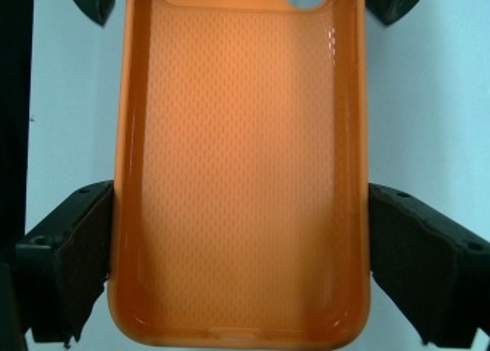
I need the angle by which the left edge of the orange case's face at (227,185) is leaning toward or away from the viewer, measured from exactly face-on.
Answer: Toward by 4 degrees.
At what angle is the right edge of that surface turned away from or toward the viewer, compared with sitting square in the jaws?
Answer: 0 degrees.
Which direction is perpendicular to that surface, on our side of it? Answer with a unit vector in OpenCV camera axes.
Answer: [0.13, -0.14, -0.98]
